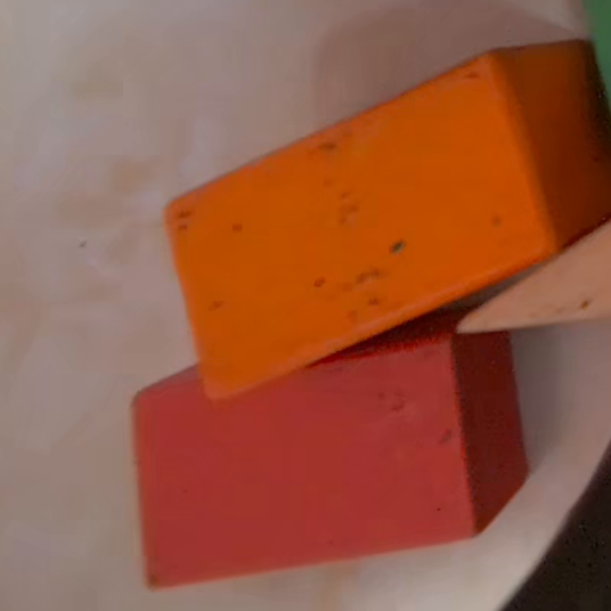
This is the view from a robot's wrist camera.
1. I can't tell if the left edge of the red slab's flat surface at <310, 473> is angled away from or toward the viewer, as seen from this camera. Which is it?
Away.
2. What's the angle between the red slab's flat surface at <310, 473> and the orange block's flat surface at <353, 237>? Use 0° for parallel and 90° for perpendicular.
2 deg.
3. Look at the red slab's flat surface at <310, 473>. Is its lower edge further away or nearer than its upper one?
Further away.
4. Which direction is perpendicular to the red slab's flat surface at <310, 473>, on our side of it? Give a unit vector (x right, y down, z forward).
(-0.65, 0.31, -0.69)
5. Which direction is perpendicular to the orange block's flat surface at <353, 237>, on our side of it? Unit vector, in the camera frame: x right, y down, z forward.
(-0.66, 0.28, -0.70)
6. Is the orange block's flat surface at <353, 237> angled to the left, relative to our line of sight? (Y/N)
Y
